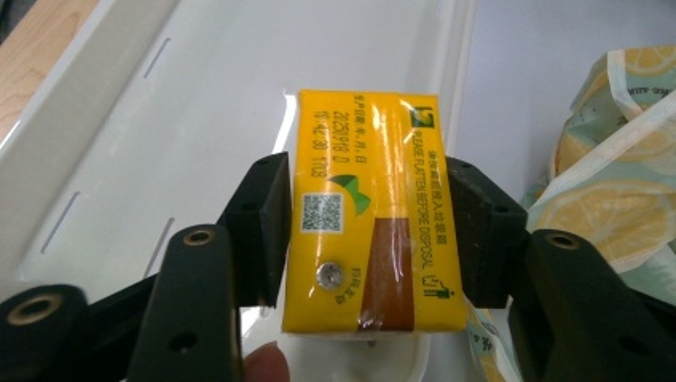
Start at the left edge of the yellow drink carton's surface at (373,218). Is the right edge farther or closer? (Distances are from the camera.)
Farther
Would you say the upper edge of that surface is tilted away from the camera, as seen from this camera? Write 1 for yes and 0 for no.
1
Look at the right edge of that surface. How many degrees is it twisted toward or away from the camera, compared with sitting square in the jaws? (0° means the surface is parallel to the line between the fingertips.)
4 degrees away
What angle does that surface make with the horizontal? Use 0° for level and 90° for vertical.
0 degrees
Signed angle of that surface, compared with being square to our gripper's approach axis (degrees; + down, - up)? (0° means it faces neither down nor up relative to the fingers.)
-38
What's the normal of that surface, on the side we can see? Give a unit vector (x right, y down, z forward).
(0.07, -0.36, -0.93)
